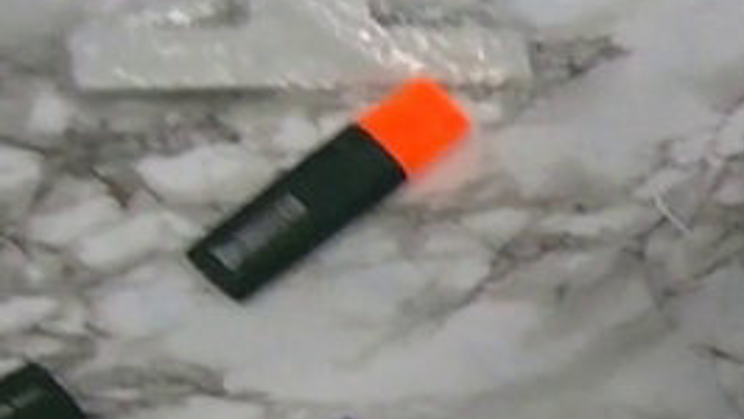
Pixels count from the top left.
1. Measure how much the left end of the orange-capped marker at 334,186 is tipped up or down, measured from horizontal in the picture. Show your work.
Ends: left 208,278; right 454,98
Result: Down by 36 deg
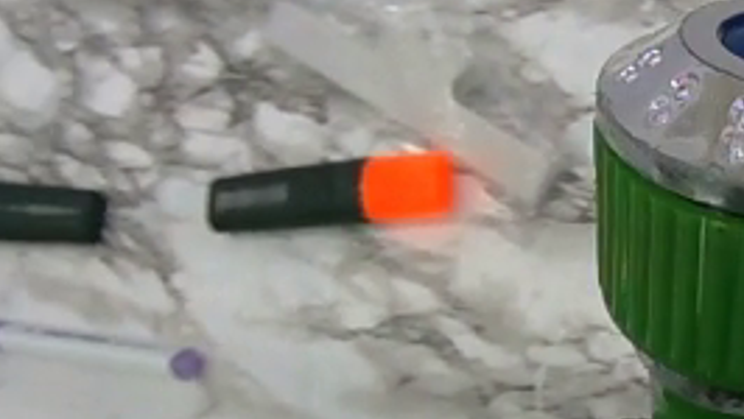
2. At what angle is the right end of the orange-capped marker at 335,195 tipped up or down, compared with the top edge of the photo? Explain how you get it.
Ends: right 454,182; left 206,209
Result: Up by 6 deg
